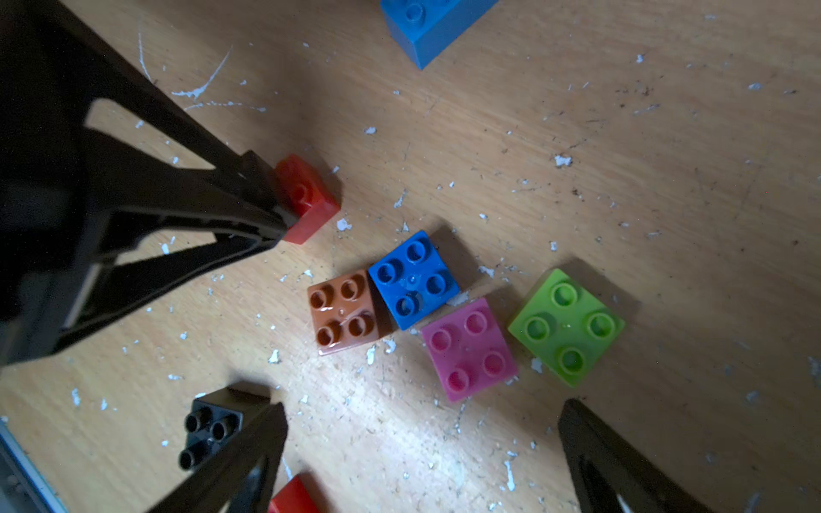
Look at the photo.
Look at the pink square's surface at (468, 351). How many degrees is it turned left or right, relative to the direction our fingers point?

12 deg left.

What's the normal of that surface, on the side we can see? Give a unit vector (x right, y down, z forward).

(-0.19, -0.14, -0.97)

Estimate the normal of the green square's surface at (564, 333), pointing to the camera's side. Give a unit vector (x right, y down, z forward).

(-0.25, -0.15, -0.96)

